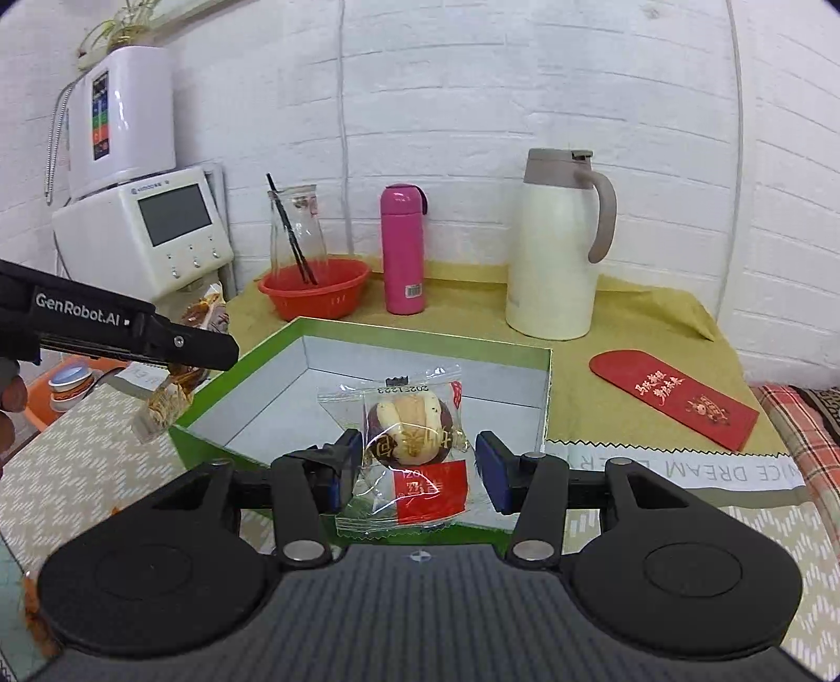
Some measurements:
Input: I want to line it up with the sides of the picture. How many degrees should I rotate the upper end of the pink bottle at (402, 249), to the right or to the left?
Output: turn it to the right by 1°
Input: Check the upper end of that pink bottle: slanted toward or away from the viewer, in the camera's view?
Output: toward the viewer
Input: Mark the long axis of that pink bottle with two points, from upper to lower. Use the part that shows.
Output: (401, 184) and (404, 314)
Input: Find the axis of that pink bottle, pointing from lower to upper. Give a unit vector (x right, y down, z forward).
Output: x=-0.01, y=-0.92, z=-0.40
